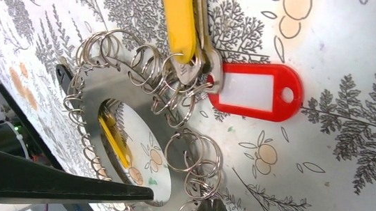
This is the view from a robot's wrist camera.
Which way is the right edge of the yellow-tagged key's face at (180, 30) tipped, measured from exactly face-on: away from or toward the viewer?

Toward the viewer.

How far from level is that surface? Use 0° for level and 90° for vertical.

4°.

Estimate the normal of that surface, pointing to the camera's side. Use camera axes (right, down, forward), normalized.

x=-0.77, y=0.20, z=-0.61

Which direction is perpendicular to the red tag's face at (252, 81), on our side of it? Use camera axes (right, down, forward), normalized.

x=-0.73, y=0.30, z=-0.62

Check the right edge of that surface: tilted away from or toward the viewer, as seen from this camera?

Toward the viewer.

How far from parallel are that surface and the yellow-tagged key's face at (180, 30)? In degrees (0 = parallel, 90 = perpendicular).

6°.

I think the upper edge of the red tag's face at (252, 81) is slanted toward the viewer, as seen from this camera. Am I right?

Yes.

